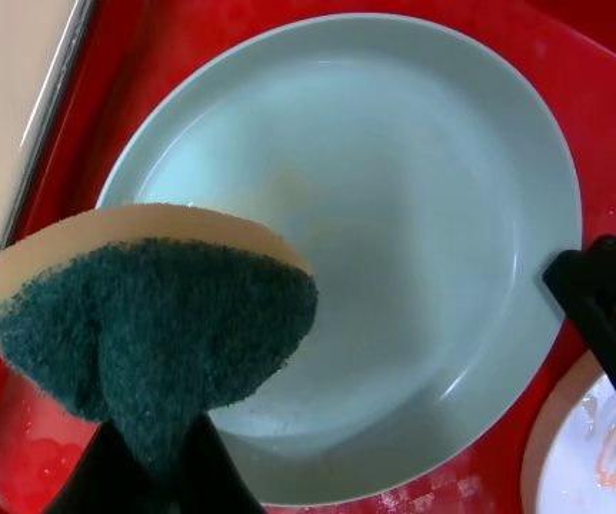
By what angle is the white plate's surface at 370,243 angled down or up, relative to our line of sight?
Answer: 15 deg down
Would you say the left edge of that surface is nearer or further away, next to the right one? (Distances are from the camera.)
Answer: nearer
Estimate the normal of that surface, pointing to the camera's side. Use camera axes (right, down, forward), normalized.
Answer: (0.36, 0.25, -0.90)
